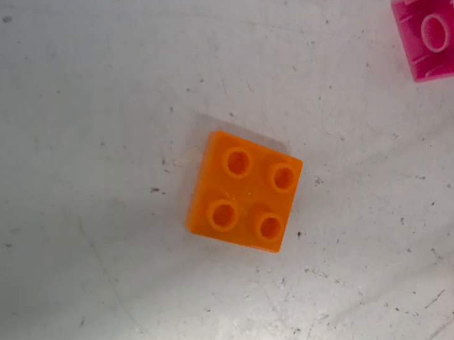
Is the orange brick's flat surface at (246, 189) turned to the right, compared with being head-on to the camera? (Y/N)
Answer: Y
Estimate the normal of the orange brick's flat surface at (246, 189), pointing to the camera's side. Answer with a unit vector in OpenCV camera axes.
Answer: (0.30, 0.03, -0.95)
